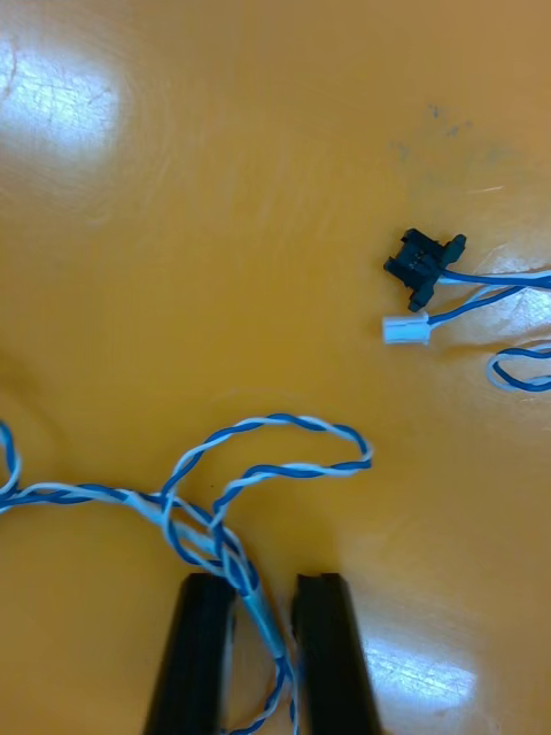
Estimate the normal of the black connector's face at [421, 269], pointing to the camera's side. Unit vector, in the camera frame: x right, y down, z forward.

(-0.14, 0.15, -0.98)

